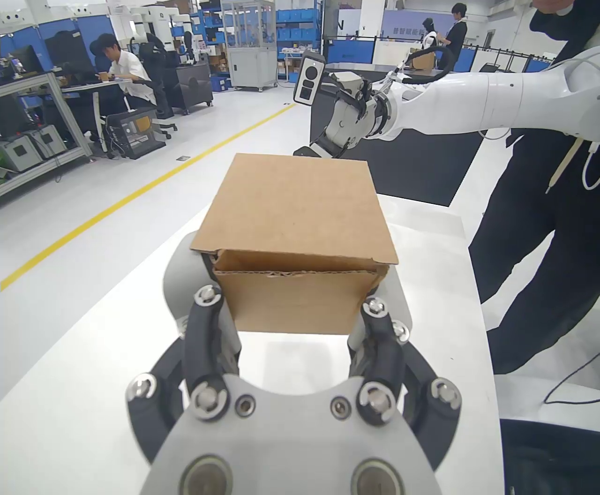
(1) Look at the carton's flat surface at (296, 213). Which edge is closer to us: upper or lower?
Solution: lower
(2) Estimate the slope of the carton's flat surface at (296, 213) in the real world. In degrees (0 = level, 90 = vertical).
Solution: 7 degrees
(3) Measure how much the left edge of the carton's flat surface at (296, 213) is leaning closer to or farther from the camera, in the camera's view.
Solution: 4 degrees closer
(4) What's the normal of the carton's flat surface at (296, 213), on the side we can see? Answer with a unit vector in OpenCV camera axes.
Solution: (0.06, -0.65, -0.76)
